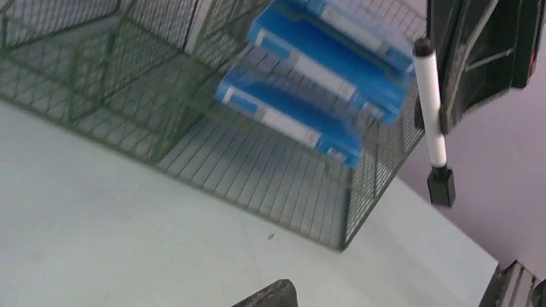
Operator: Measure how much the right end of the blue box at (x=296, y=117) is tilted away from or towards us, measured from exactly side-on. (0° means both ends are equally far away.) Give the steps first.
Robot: Ends: right (x=363, y=152); left (x=221, y=79)
Axis, left to right (right, down, forward): x=0.91, y=0.41, z=0.10
Result: 7 degrees away from us.
